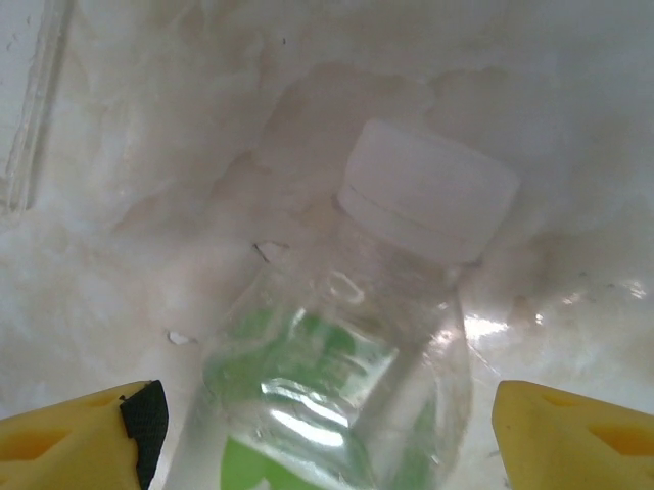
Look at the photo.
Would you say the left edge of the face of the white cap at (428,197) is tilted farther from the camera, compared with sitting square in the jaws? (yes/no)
yes
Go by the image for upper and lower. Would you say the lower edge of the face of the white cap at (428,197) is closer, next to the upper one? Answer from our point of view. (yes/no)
no
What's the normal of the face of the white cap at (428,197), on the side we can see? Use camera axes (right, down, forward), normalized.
(-0.21, 0.30, -0.93)
